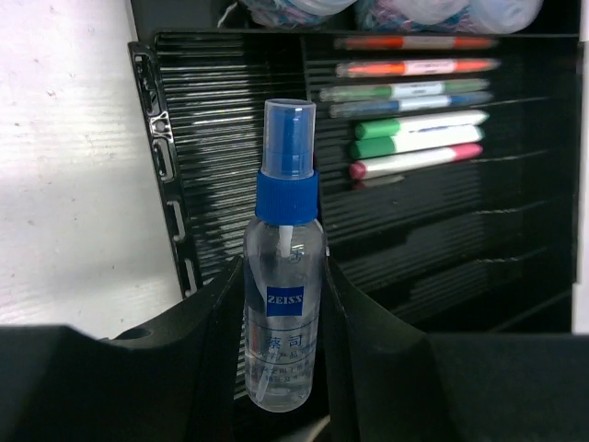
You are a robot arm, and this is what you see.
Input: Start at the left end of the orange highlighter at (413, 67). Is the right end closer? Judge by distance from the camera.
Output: no
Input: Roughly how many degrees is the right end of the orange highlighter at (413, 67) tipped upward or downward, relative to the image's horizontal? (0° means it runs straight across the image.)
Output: upward by 3 degrees
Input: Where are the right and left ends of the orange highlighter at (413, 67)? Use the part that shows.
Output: (498, 64) and (336, 71)
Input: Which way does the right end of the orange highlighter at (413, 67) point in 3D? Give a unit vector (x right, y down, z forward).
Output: (0.90, -0.21, 0.39)
